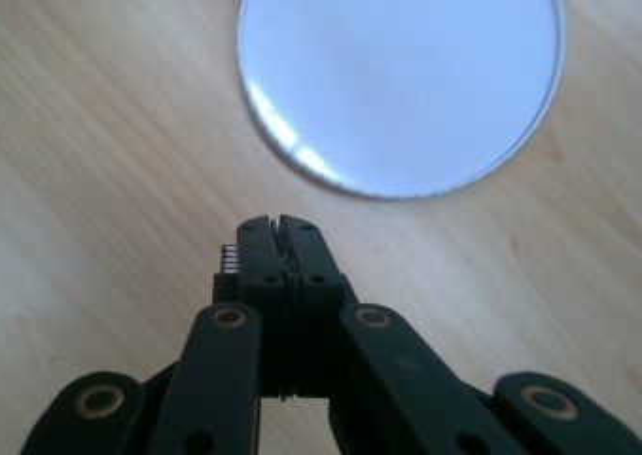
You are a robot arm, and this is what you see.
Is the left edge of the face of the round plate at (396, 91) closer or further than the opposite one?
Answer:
Closer.
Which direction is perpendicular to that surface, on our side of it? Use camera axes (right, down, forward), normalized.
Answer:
x=0.17, y=-0.05, z=-0.98
